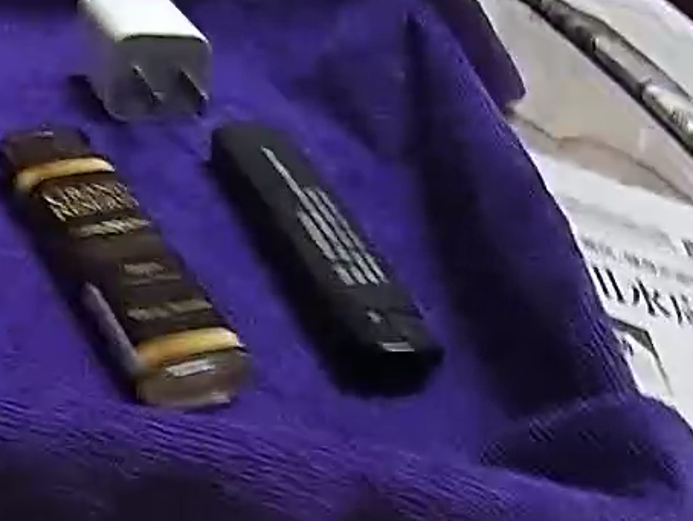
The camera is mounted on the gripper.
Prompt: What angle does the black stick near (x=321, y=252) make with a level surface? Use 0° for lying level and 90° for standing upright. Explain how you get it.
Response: Ends: lower (x=406, y=392); upper (x=227, y=120)
Axis, upper to lower (right, down, forward): (0.44, 0.65, -0.62)
Up: (0.30, -0.78, -0.55)
Result: 2 deg.

